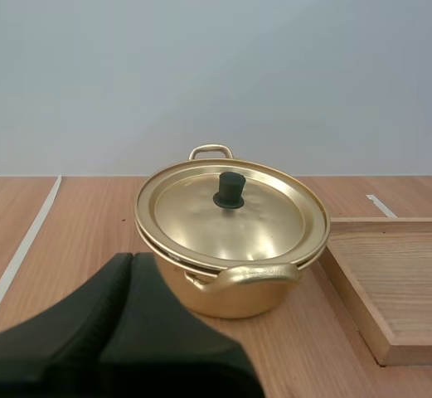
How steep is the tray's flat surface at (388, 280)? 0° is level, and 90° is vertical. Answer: 1 degree
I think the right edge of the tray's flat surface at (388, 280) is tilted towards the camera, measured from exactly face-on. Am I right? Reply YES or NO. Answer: NO
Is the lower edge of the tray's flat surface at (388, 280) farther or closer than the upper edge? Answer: closer
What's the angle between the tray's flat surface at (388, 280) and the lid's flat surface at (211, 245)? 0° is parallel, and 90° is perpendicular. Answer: 2 degrees
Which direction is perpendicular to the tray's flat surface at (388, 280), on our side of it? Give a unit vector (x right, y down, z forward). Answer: (0.08, -0.86, -0.51)
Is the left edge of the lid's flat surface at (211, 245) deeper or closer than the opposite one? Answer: closer
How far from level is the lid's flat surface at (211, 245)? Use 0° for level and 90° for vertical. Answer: 2 degrees
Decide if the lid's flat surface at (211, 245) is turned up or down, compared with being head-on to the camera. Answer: up
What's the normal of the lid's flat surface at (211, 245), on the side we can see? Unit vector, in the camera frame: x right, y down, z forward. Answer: (0.11, -0.84, -0.53)
